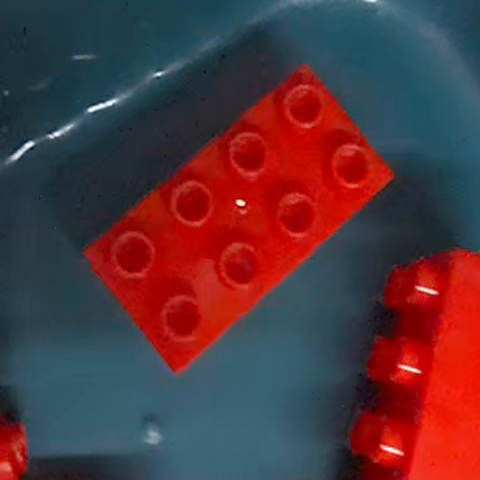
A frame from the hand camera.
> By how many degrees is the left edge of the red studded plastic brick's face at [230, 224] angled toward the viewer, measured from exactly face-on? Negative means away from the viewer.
7
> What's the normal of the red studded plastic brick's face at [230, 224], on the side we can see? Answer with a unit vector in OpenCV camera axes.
x=0.14, y=-0.08, z=-0.99
